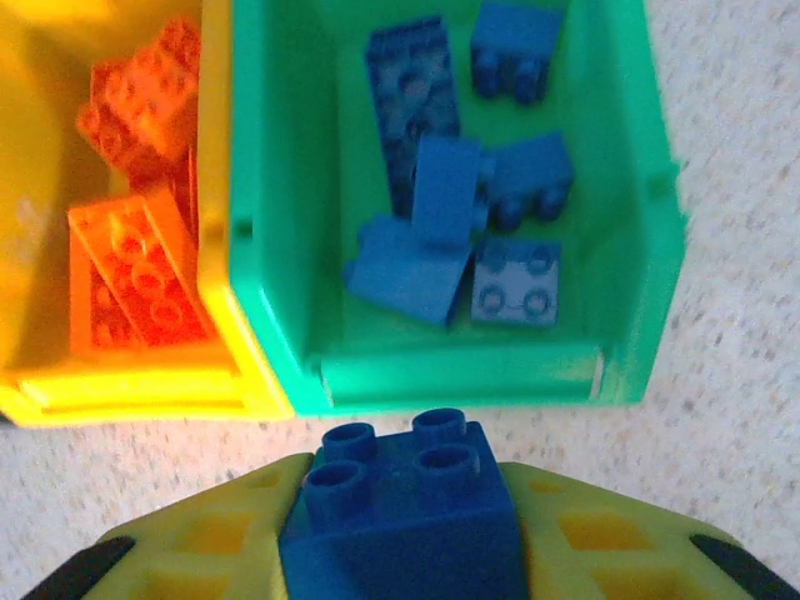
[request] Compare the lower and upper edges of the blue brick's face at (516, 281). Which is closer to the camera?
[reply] Lower.
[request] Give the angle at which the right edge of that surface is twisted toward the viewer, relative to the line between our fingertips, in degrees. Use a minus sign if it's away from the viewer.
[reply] 9
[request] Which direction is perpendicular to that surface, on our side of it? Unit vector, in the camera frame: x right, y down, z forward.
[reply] (-0.16, -0.10, -0.98)
